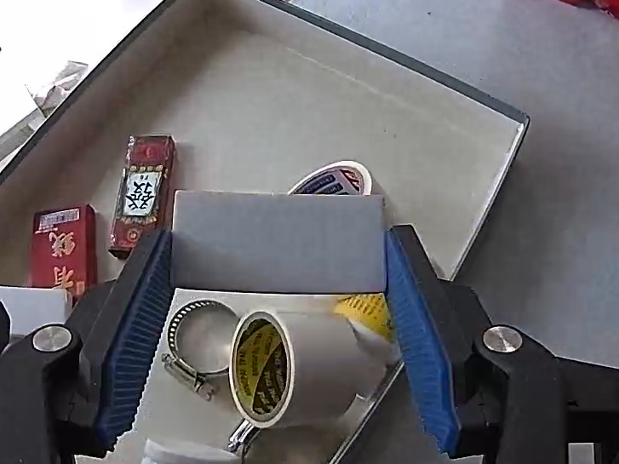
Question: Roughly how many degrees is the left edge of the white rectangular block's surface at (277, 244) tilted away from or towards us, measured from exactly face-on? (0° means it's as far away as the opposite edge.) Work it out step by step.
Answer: Normal (right, down, forward): (0.06, -0.19, -0.98)
Result: 0 degrees

